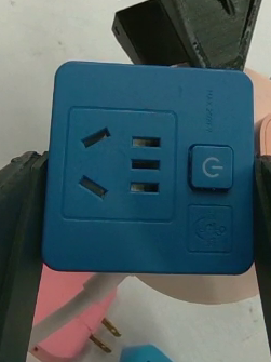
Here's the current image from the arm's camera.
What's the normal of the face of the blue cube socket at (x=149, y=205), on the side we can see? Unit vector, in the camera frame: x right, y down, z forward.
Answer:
x=0.05, y=0.04, z=-1.00
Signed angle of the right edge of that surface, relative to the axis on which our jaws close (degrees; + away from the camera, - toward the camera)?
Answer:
5
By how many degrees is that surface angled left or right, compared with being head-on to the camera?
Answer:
4° right.
